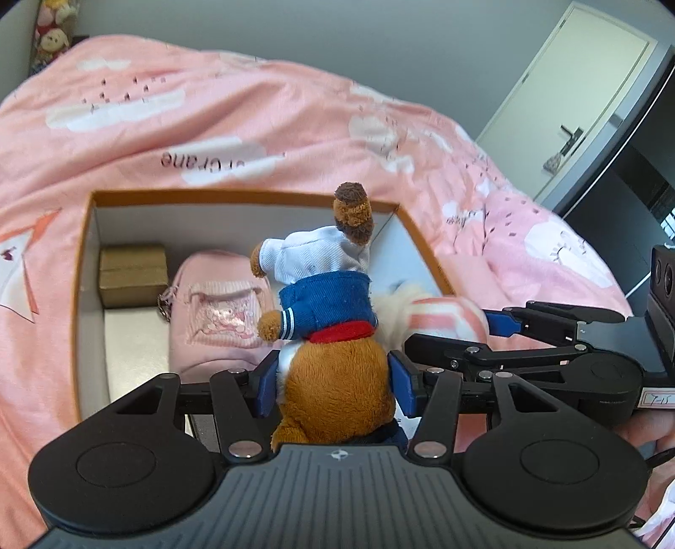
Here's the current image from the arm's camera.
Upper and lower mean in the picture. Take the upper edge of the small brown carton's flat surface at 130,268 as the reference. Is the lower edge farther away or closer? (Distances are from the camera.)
Closer
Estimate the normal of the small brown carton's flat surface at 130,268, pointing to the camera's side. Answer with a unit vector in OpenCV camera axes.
(0.46, -0.56, -0.68)
